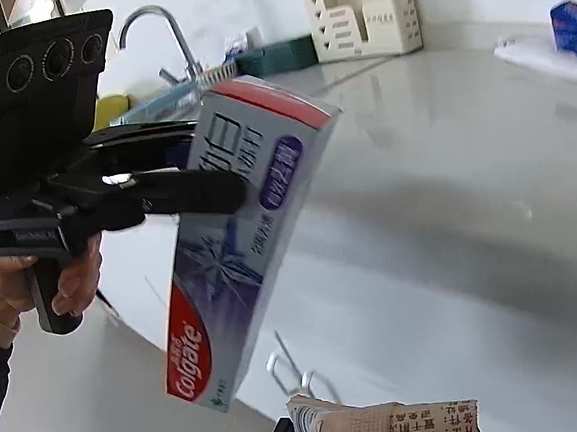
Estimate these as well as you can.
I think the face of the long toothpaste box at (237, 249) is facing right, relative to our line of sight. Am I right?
No.
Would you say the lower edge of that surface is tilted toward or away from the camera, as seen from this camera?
Away.
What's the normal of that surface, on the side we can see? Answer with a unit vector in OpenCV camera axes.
(-0.28, 0.38, -0.88)
